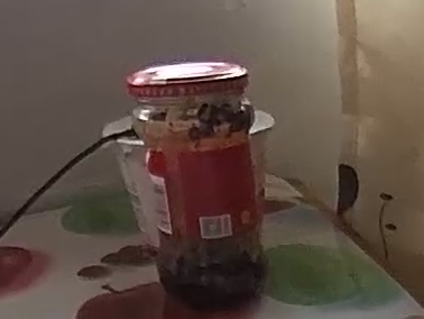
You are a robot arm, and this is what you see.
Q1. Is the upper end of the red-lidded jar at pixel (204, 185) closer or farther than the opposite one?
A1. Closer.

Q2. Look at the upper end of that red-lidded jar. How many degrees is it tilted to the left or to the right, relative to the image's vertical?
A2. 8 degrees left.

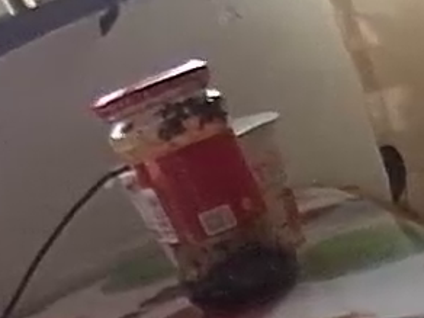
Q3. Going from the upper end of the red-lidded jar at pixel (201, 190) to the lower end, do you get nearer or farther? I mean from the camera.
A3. Farther.

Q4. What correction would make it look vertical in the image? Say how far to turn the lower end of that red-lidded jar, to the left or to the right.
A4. Turn it 25 degrees left.

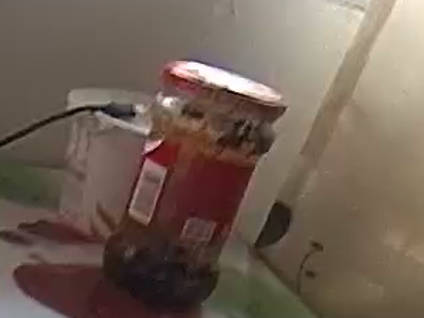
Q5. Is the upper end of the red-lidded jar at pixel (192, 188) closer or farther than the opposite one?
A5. Closer.

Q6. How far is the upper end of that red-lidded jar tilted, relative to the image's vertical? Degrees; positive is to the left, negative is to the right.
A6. -19

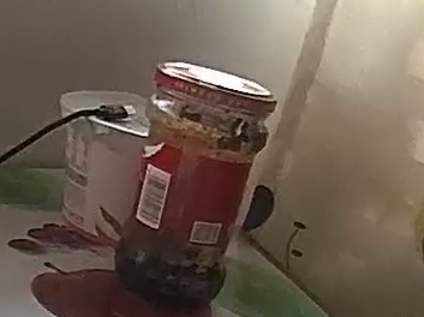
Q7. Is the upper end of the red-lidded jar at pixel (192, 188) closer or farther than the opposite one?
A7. Closer.

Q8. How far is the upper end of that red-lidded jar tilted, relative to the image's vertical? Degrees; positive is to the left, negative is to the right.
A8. -14

